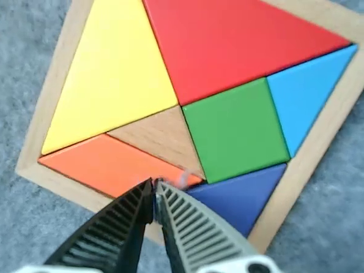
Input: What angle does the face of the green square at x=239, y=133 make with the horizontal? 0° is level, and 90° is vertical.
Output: 2 degrees
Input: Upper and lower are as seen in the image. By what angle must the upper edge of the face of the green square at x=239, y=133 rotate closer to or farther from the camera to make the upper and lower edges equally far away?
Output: Turn it 8 degrees farther from the camera
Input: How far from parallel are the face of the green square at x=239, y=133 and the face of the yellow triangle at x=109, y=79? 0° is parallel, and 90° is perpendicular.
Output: 2 degrees
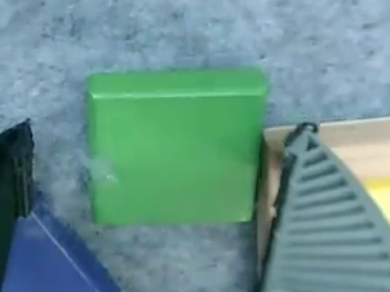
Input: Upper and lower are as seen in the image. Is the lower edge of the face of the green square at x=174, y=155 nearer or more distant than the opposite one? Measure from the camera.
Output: More distant
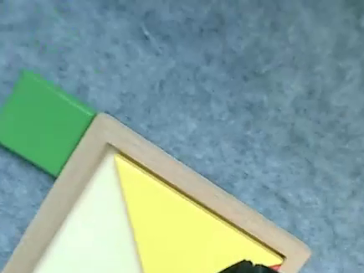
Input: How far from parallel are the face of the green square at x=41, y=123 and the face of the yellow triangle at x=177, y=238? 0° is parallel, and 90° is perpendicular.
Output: 5 degrees
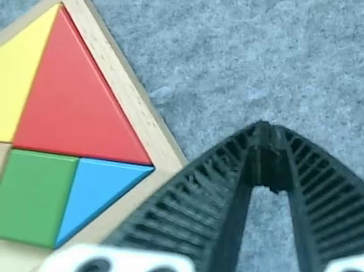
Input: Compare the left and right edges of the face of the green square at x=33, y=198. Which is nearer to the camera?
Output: Right
